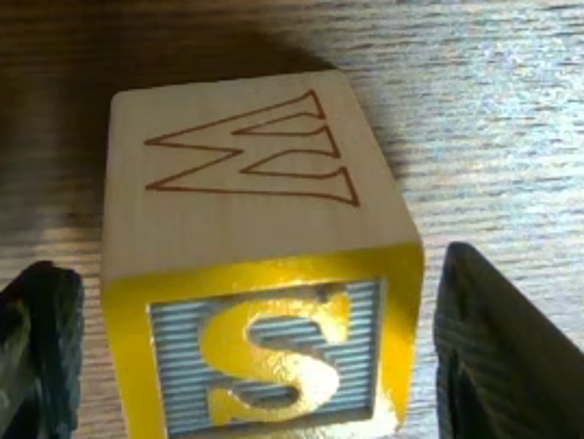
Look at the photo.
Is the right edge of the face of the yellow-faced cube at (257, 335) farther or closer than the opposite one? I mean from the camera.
Farther.
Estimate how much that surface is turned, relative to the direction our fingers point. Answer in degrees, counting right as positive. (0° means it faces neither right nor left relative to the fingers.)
6
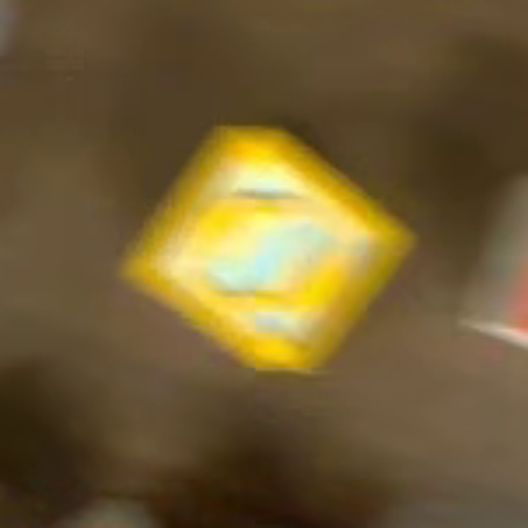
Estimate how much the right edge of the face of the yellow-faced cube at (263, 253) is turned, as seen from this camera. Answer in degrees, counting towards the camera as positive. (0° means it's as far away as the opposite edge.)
-5
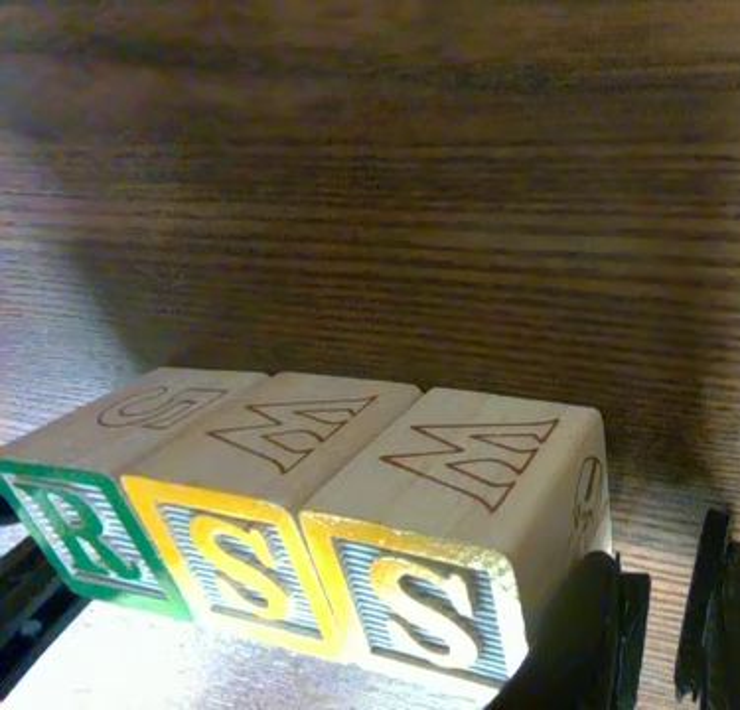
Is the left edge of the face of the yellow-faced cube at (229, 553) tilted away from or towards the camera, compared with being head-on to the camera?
Away from the camera.
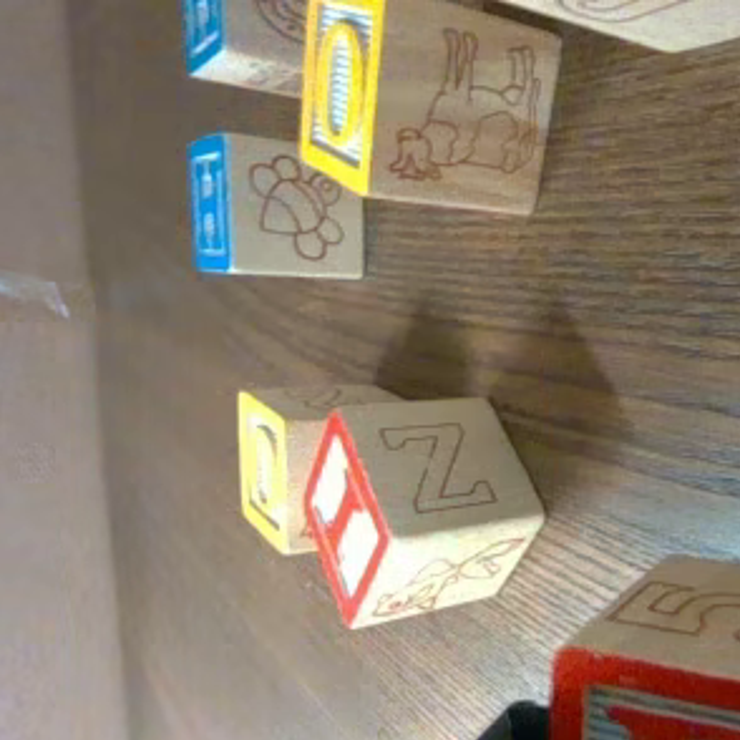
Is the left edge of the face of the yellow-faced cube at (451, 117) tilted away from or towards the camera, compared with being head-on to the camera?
Towards the camera.
